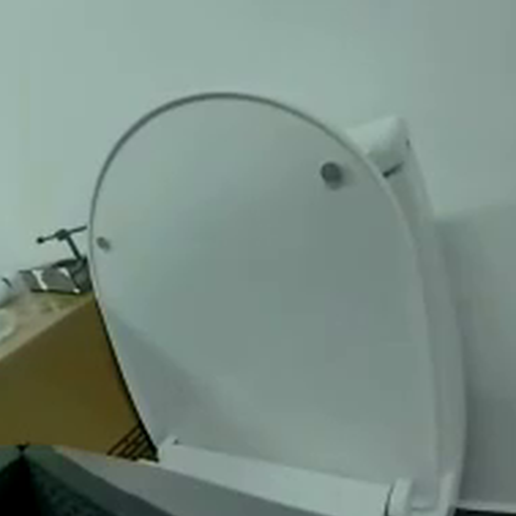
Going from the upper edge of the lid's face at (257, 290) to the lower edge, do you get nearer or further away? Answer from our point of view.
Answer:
further away
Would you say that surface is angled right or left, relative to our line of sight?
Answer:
left
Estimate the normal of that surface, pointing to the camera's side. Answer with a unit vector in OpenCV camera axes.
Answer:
x=-0.43, y=0.33, z=-0.84
